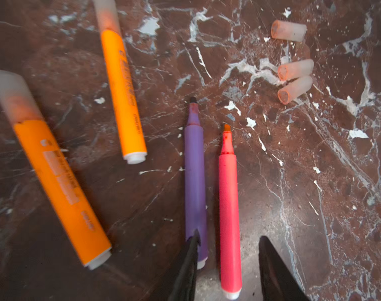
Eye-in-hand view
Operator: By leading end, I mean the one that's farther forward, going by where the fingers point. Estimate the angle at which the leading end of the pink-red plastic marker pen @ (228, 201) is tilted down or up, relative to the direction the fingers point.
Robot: 53° up.
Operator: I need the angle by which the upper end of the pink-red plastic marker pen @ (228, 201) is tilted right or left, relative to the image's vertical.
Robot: 2° left.
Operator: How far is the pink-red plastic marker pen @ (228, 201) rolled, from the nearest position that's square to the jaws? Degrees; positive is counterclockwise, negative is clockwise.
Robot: 3
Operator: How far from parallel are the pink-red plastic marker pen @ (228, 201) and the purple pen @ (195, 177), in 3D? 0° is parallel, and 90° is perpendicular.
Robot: 1°.
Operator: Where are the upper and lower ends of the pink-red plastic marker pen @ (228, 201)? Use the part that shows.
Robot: (225, 124) and (232, 299)
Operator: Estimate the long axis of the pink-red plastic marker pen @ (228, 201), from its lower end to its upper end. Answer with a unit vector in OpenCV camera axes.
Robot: (0.00, -0.98, 0.18)
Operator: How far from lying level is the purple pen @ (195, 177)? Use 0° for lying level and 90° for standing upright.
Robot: 0°.
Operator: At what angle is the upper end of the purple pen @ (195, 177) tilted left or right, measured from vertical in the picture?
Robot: 2° left.
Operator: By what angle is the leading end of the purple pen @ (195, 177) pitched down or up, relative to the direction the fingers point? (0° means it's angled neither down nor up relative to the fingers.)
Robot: 53° up.
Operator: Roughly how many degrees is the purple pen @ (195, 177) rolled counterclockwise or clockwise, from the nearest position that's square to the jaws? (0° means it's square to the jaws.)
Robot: 4° counterclockwise.
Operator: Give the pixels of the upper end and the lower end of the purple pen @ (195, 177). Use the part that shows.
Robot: (192, 96) and (198, 269)
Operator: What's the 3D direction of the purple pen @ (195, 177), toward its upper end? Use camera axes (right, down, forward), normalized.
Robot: (-0.03, -0.98, 0.18)
